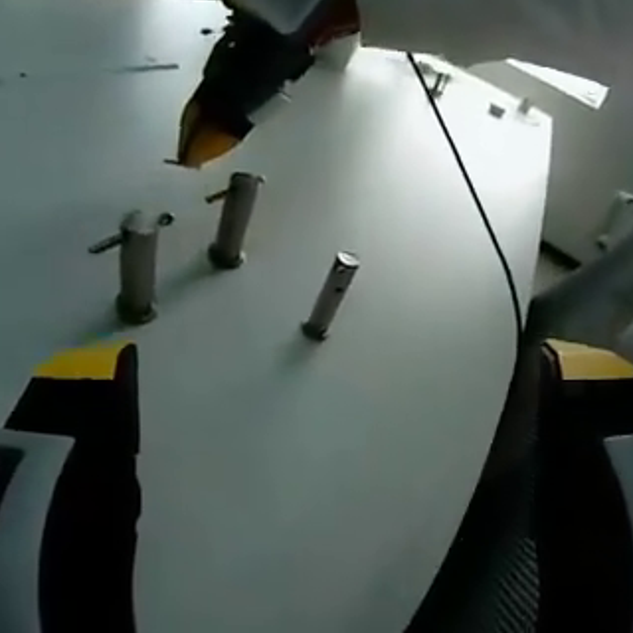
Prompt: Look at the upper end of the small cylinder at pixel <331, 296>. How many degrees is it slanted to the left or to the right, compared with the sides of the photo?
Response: 26 deg right

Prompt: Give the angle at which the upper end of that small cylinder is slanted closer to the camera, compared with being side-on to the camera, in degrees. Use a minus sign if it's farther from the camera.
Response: 42

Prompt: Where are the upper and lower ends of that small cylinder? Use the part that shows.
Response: <350, 254> and <310, 338>

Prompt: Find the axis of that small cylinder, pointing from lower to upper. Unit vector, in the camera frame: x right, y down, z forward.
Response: [0.30, -0.65, -0.70]

